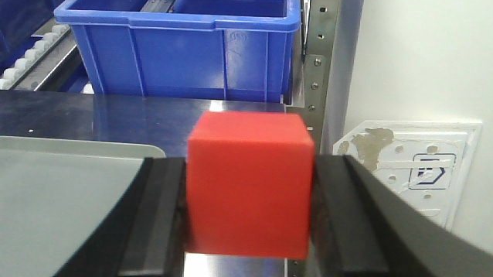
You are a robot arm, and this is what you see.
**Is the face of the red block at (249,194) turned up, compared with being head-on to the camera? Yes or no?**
No

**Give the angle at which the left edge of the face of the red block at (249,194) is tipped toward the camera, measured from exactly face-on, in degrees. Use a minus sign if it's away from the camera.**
5

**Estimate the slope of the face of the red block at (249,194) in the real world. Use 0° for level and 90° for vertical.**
85 degrees

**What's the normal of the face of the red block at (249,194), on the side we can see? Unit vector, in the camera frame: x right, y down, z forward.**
x=0.06, y=0.50, z=-0.86

